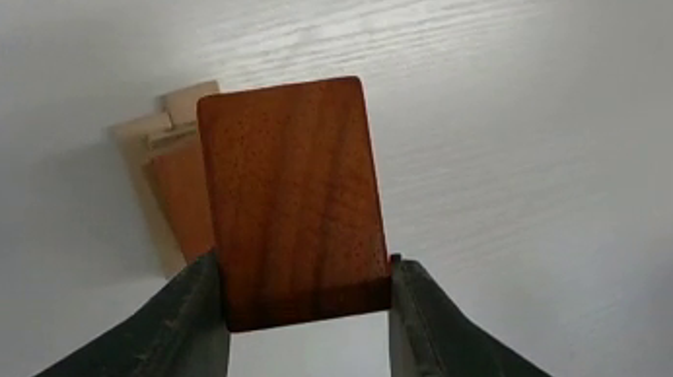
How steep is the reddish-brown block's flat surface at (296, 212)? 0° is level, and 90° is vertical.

13 deg.

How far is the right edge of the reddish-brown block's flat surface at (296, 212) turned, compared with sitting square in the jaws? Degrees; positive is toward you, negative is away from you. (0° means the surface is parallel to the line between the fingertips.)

-8

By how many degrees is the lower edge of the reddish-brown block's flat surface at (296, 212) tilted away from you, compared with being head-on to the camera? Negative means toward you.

-2

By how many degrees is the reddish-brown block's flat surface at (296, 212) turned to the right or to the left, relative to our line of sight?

Right by 4 deg.

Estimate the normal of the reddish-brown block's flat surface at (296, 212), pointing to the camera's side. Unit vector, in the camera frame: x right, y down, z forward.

(0.12, -0.06, -0.99)

